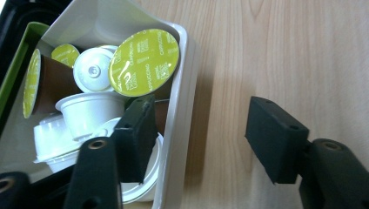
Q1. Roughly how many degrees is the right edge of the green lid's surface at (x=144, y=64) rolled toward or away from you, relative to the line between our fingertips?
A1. Toward by 16 degrees

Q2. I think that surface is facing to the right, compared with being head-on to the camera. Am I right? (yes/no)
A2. No

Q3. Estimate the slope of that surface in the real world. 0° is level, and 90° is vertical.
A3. 26 degrees

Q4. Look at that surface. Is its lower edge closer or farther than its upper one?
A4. Closer

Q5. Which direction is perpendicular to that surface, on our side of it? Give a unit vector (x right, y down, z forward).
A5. x=-0.28, y=-0.34, z=-0.90

